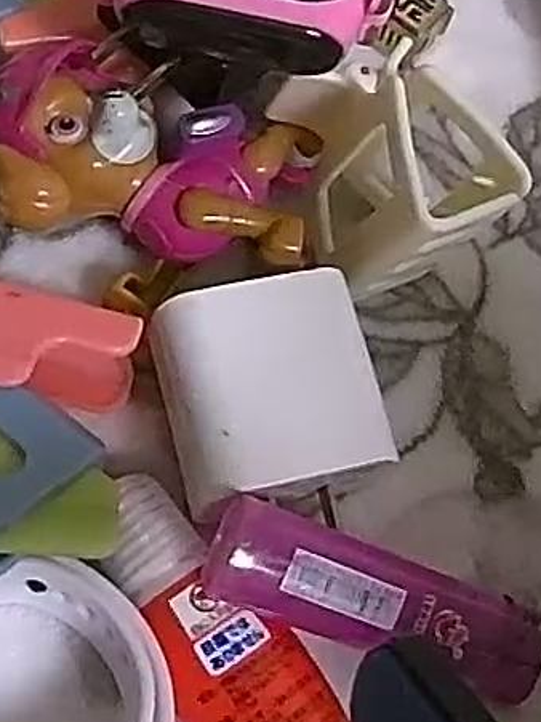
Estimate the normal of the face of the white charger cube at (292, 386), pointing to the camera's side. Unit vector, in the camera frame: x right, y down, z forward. (0.24, -0.37, -0.90)
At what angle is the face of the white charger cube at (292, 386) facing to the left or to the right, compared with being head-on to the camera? right by 16 degrees
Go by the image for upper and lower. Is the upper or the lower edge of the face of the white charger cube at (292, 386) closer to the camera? lower
